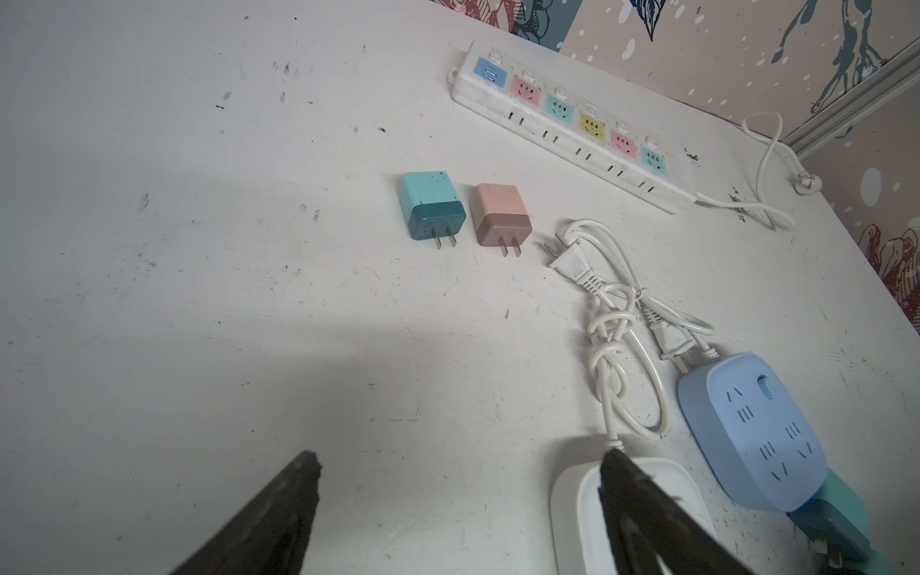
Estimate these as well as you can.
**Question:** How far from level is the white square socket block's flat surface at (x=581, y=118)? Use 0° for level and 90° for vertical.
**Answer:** 1°

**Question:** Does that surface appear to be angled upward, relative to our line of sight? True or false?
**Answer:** True

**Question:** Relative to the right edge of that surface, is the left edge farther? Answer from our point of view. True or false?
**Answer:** False

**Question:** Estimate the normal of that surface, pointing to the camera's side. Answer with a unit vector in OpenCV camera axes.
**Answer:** x=0.32, y=-0.43, z=-0.84

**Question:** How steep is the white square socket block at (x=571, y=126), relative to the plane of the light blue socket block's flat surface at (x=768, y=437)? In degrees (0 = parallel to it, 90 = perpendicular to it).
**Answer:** 0°

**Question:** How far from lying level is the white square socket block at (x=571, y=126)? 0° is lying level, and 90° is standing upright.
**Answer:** 0°

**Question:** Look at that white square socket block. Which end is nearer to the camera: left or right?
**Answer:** Left

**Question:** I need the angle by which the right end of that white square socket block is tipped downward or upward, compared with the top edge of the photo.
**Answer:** 28° down

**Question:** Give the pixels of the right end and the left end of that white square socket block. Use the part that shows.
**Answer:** (x=698, y=195) and (x=452, y=62)

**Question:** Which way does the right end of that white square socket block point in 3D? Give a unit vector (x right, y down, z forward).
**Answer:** x=0.92, y=0.37, z=0.16

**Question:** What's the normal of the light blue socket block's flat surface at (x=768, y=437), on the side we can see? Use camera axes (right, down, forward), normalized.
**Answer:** x=0.32, y=-0.45, z=-0.83

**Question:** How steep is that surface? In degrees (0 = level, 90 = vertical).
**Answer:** 0°

